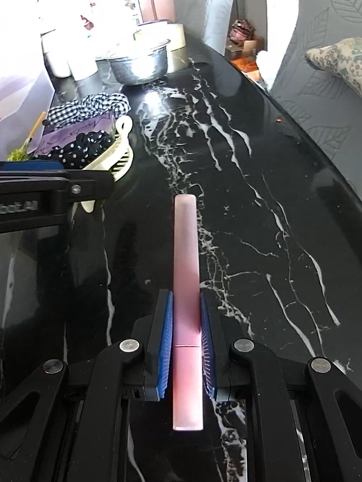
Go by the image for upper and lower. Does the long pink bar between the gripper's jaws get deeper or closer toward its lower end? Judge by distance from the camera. Closer.
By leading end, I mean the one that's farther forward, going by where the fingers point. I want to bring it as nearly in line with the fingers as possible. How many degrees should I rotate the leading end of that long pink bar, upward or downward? Turn it down by 41°.
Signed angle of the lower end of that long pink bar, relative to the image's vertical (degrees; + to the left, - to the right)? -1
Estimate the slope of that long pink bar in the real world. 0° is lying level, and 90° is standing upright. 1°.
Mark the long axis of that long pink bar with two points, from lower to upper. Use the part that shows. x=188, y=430 and x=185, y=194
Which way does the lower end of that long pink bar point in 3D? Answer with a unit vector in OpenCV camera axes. [0.00, 0.85, -0.52]
